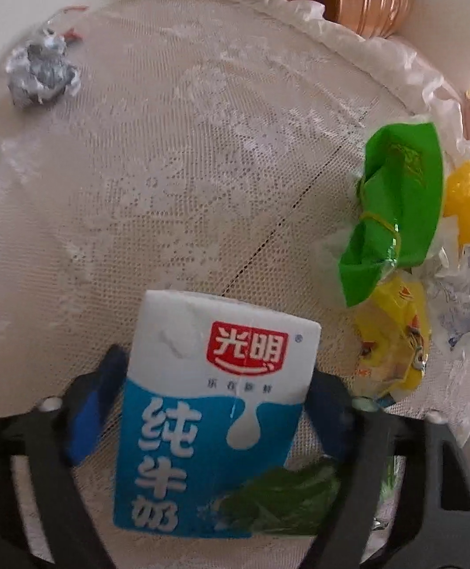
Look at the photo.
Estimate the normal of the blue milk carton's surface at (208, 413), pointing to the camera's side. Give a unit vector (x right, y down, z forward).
x=0.23, y=-0.09, z=-0.97
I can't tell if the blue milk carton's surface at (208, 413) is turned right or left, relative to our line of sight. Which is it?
Right.
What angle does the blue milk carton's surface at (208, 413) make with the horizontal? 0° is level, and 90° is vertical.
3 deg.
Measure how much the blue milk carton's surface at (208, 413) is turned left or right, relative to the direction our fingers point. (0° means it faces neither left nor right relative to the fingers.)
Right by 7 deg.
